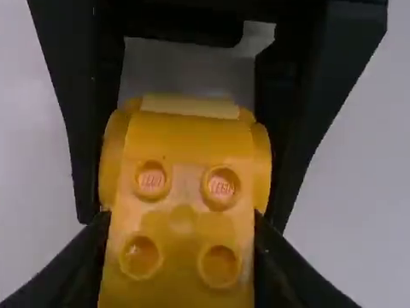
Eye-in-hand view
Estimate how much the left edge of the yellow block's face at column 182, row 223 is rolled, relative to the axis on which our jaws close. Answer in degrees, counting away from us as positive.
-2
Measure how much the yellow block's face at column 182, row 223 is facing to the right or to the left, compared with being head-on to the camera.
Right by 3°
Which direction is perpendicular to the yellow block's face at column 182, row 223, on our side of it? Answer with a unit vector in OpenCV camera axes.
[0.11, -0.20, -0.97]
